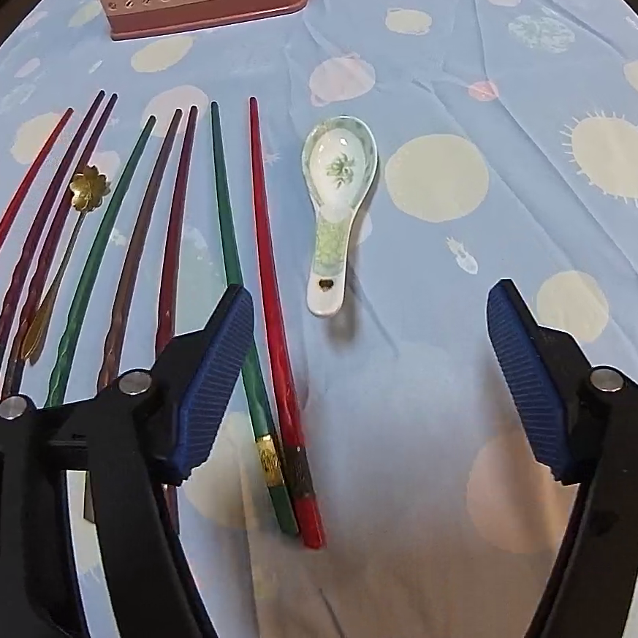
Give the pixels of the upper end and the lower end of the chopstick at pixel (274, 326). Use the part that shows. (253, 96) and (316, 549)
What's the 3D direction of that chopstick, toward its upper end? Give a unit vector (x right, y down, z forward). [-0.16, -0.90, 0.40]
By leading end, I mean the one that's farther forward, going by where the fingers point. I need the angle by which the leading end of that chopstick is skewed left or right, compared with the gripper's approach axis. left by 16 degrees
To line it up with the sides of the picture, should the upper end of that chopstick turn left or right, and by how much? turn it right by 8 degrees
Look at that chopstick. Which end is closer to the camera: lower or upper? lower
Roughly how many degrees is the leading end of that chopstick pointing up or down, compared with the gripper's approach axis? up by 34 degrees
